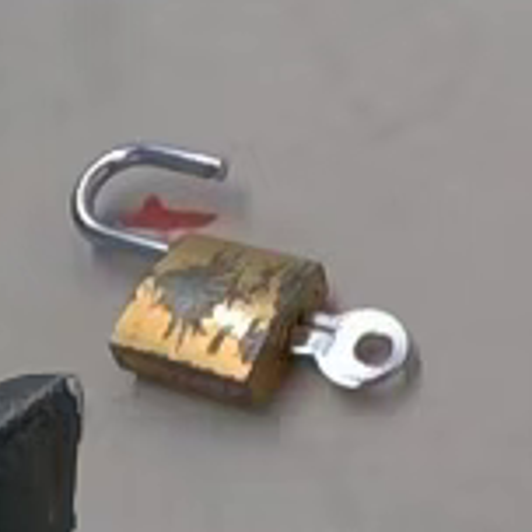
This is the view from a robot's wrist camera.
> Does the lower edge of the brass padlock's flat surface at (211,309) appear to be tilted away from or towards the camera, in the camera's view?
Towards
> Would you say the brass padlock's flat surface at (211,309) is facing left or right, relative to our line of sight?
Left
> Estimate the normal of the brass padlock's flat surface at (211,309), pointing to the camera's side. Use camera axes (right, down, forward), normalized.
[-0.22, -0.70, -0.68]
